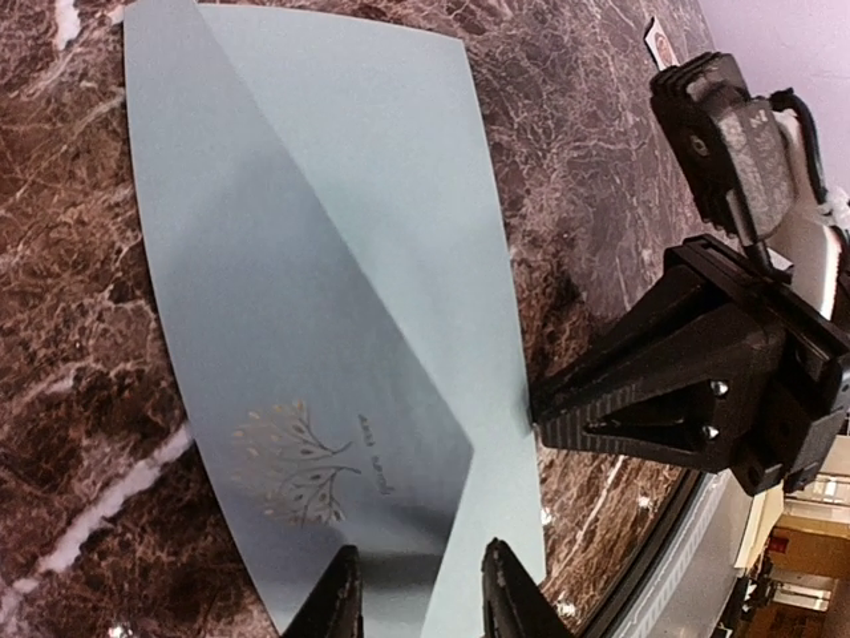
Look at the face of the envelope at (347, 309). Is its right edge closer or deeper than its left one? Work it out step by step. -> Normal (right, down, forward): (0.64, 0.00, -0.77)
Result: Deeper.
